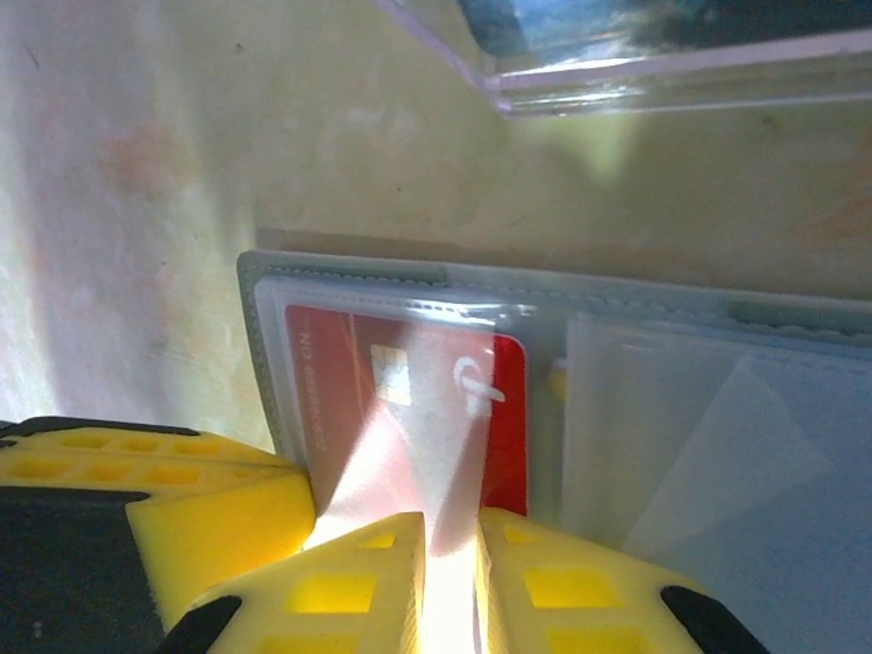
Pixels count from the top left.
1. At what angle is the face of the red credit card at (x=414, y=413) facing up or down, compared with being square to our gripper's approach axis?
7 degrees up
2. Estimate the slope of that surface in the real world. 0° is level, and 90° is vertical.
1 degree
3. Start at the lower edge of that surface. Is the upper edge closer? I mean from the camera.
yes
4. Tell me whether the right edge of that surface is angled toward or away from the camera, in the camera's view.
toward
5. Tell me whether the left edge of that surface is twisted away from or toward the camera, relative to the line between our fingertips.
away
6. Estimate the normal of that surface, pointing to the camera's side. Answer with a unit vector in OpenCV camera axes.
x=-0.60, y=0.26, z=-0.75
